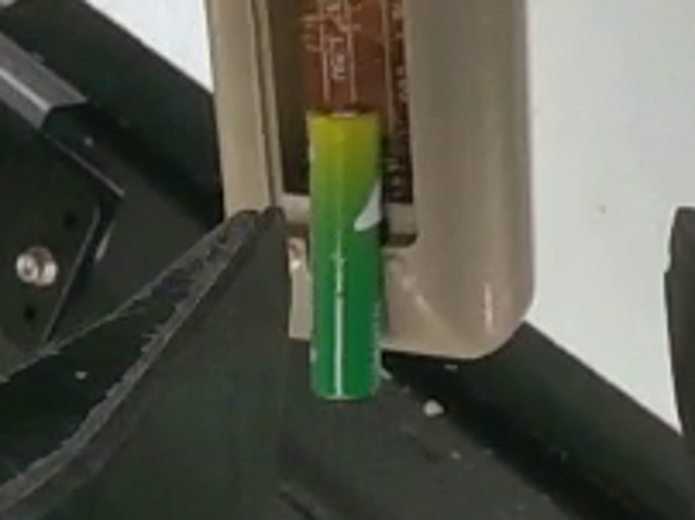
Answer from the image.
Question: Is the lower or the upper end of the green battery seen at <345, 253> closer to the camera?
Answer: Upper.

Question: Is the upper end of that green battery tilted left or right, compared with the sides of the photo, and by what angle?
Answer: 0°.

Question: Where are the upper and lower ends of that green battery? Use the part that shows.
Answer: <344, 111> and <346, 398>

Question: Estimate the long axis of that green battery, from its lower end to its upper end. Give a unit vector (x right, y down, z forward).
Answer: [-0.01, -0.97, -0.22]

